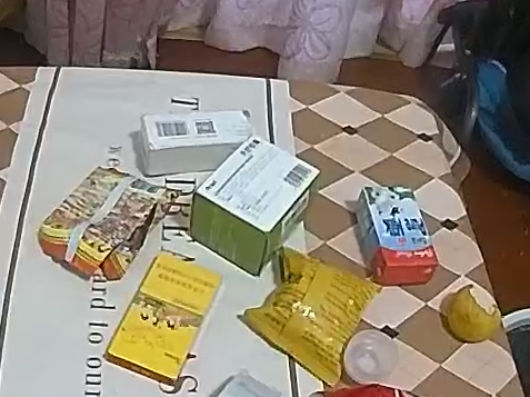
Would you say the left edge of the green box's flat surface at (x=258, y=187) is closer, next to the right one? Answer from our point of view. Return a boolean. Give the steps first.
Normal (right, down, forward): x=0.17, y=-0.64, z=-0.75
Result: True

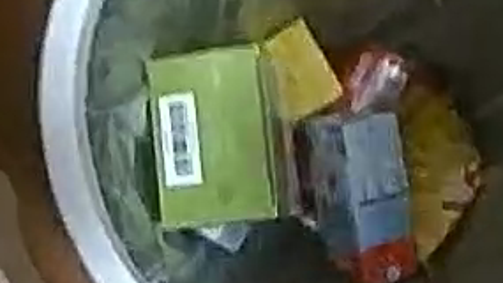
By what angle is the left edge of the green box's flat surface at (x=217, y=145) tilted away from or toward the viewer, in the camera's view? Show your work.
Normal (right, down, forward): x=0.10, y=-0.04, z=-0.99
Result: Toward by 4°

